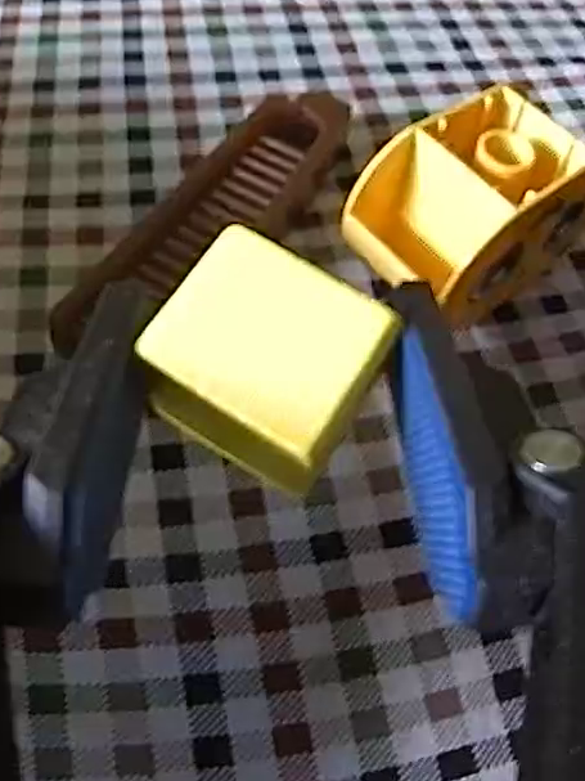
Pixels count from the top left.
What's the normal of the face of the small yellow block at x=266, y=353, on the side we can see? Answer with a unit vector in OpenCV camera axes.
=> (0.01, -0.27, -0.96)
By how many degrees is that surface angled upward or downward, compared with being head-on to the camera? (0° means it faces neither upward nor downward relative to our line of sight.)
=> 19 degrees up.
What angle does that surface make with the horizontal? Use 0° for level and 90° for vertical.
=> 14 degrees.
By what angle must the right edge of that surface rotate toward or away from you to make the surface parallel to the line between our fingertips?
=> Turn it 2 degrees away from me.
